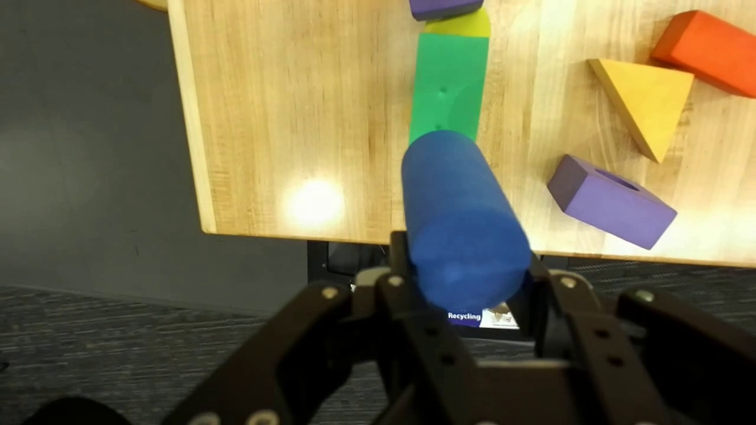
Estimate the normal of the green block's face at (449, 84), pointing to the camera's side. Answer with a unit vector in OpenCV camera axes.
(-0.18, 0.35, -0.92)
